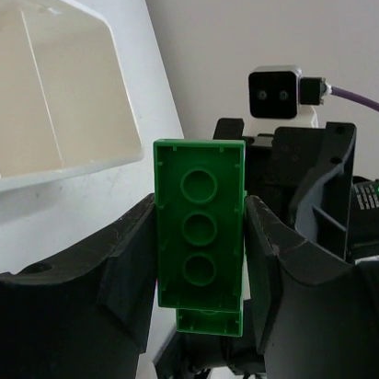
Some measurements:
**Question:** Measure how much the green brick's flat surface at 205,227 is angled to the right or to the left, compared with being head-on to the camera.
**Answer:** 6 deg left

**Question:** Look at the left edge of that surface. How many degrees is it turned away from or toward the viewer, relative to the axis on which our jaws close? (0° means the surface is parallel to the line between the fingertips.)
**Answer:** 3 deg away

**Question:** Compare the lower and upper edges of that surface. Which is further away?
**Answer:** Lower

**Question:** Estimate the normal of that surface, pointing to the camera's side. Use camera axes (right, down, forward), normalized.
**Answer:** (-0.14, 0.14, -0.98)

